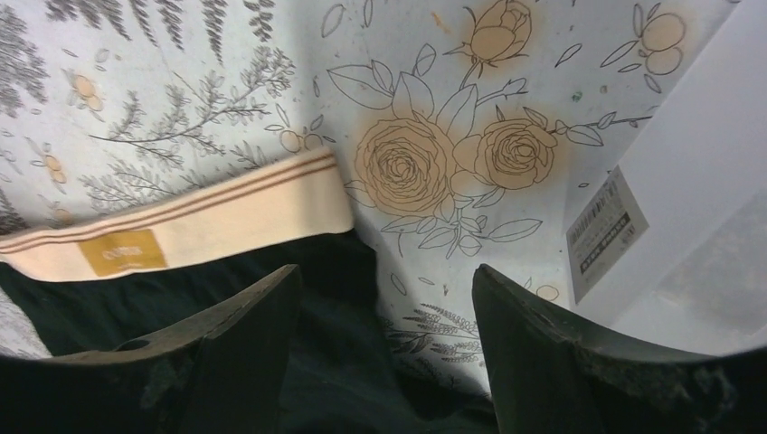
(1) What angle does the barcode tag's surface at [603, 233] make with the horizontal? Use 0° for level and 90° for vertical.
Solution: 90 degrees
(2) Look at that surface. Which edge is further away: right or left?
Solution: the left edge
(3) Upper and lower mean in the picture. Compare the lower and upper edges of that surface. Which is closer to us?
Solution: the lower edge
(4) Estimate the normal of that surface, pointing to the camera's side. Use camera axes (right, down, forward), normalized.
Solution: [-0.90, -0.43, 0.07]
